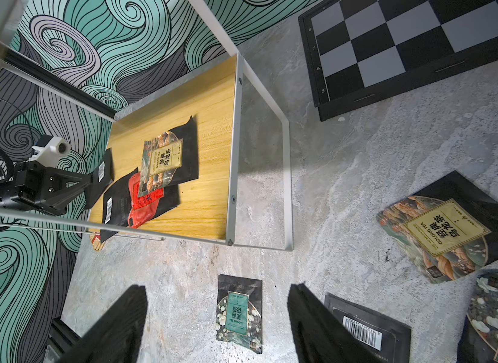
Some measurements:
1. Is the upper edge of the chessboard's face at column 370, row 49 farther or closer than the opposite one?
farther
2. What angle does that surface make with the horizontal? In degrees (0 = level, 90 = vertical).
1°
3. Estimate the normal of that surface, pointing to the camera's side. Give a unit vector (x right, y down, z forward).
(-0.43, -0.27, -0.86)
